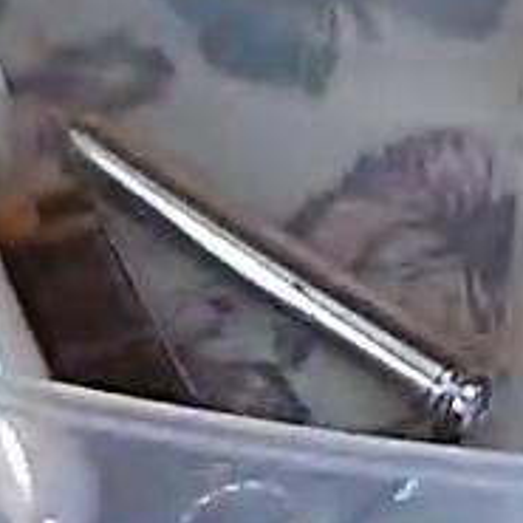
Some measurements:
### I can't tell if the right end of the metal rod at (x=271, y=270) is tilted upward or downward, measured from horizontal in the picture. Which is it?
Downward

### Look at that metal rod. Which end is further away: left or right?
The left end

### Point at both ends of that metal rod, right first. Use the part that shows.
(x=490, y=409) and (x=57, y=123)

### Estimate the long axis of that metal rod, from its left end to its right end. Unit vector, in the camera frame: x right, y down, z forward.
[0.80, 0.56, -0.19]

